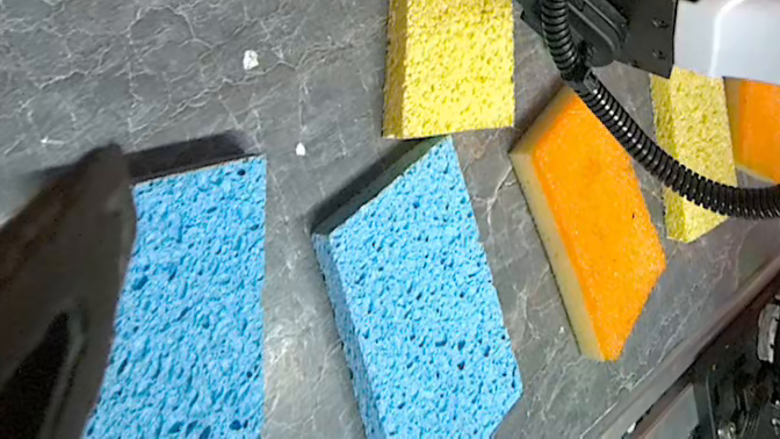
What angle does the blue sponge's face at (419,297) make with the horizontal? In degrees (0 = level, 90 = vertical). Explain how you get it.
Normal (right, down, forward): [0.65, 0.14, -0.75]
Up: [0.64, 0.13, -0.75]
Result: 1°
